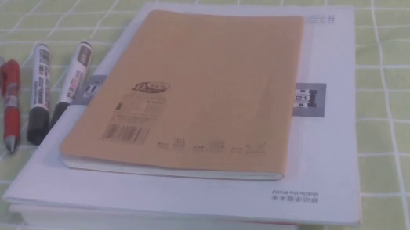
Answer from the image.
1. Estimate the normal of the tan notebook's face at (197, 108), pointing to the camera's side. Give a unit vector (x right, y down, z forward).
[-0.08, -0.82, -0.57]
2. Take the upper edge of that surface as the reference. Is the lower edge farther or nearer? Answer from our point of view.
nearer
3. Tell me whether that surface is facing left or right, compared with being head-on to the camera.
left
